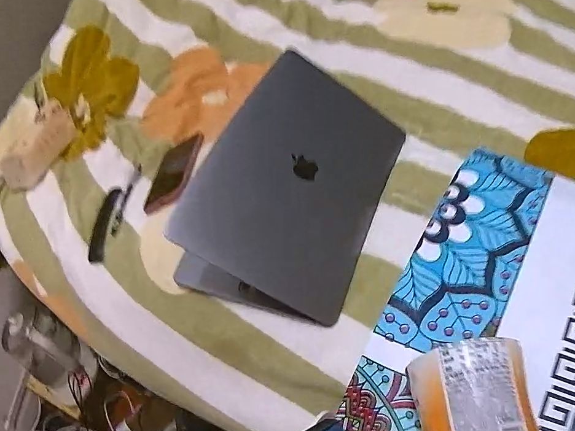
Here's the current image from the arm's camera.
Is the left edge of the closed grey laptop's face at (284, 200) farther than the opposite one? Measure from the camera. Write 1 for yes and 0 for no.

0

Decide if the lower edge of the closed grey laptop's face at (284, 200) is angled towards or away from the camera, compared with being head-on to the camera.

Towards.

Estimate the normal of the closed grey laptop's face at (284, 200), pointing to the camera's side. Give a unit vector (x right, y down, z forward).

[0.41, -0.32, -0.86]

